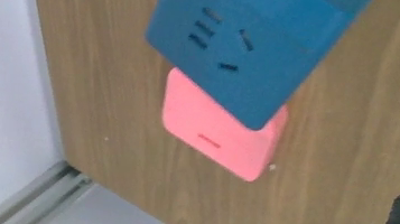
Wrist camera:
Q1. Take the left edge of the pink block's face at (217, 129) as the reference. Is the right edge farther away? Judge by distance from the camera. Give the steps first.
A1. Normal (right, down, forward): [-0.55, 0.49, -0.67]
Result: Nope.

